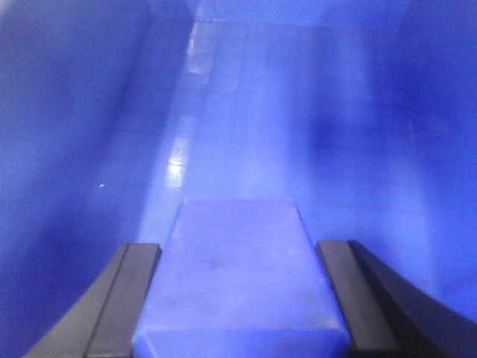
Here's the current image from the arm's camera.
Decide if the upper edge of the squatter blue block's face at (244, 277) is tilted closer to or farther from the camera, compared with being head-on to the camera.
Farther
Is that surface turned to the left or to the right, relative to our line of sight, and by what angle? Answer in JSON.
{"direction": "none", "degrees": 0}
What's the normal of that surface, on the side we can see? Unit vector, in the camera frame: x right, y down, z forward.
x=-0.01, y=-0.88, z=-0.47
